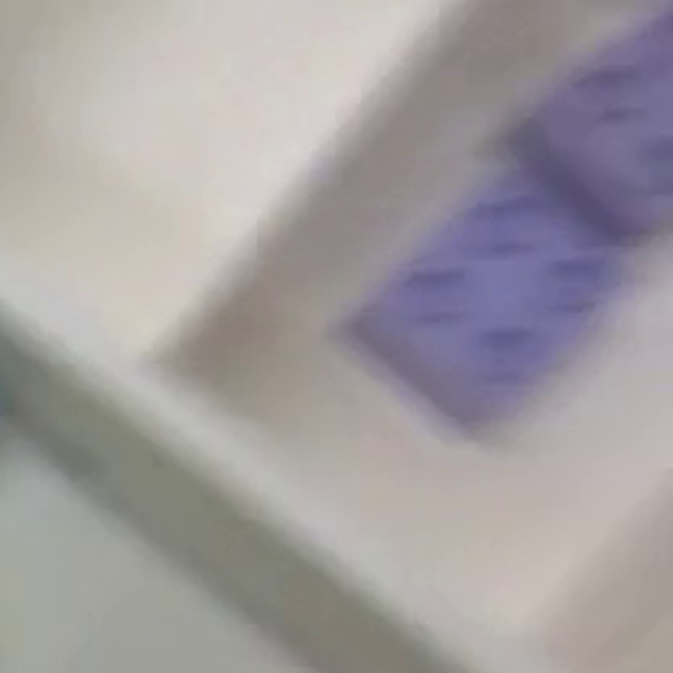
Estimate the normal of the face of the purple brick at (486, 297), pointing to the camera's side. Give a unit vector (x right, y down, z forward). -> [0.33, -0.34, -0.88]
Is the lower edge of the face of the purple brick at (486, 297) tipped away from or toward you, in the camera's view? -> Toward
